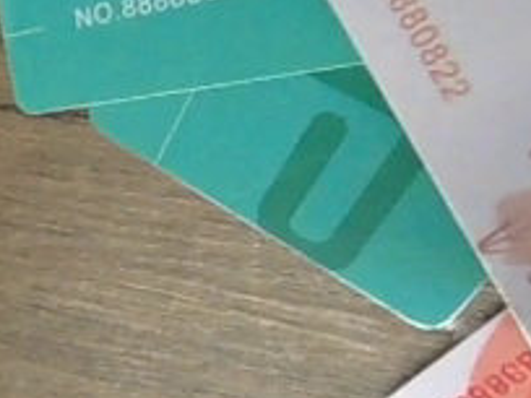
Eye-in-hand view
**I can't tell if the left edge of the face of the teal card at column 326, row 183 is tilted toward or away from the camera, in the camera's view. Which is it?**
away from the camera

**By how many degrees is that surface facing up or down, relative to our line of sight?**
down by 15°

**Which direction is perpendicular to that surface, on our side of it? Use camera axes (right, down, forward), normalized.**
(-0.37, 0.26, -0.89)

